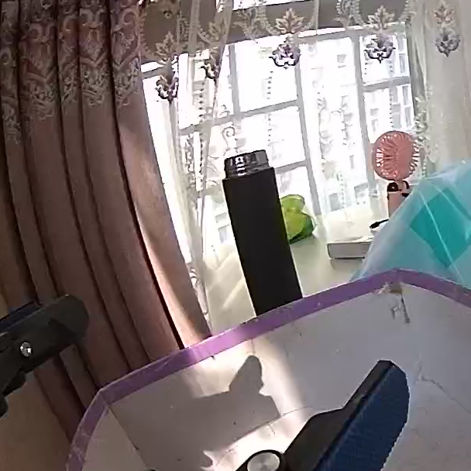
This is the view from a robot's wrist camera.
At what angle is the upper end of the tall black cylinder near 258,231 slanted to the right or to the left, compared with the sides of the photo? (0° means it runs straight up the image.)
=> 13° to the left
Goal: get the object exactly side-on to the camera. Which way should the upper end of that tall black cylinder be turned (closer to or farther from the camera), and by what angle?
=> turn it 12° farther from the camera
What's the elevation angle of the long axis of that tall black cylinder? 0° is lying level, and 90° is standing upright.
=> 88°
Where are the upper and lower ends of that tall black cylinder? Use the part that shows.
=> 243,153 and 279,308
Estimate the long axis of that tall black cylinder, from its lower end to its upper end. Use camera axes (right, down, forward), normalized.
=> x=-0.26, y=-0.95, z=-0.19
